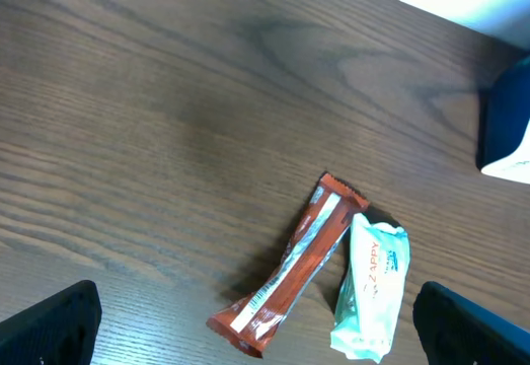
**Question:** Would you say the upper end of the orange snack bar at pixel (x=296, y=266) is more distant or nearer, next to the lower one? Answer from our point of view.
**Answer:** More distant.

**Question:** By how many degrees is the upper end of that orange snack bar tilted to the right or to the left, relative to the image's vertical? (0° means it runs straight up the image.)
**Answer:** 34 degrees right.

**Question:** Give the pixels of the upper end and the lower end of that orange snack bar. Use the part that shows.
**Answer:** (x=350, y=187) and (x=237, y=351)

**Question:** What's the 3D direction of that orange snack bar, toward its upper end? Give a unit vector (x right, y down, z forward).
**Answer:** [0.58, -0.71, 0.40]

